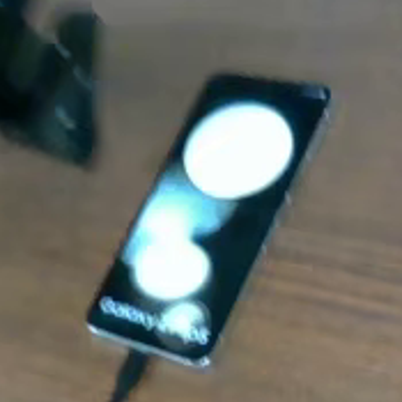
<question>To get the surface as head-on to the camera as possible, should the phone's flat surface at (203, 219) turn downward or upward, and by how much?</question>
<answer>turn it downward by 34 deg</answer>
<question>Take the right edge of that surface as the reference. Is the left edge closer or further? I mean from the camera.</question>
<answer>further</answer>
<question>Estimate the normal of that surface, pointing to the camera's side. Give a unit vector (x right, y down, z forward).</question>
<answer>x=-0.20, y=-0.57, z=-0.80</answer>
